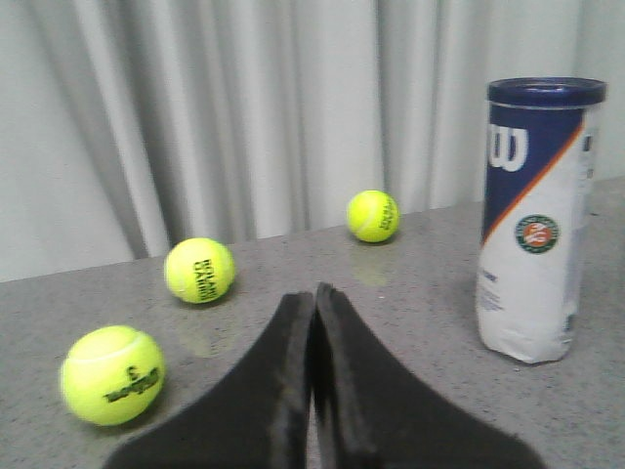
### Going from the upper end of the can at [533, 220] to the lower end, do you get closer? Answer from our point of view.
No

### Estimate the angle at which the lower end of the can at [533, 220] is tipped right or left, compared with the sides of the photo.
Left by 5°

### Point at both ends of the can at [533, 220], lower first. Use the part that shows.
[521, 361] and [546, 77]

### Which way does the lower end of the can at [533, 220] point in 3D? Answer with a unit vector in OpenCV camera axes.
[0.08, 0.91, 0.40]

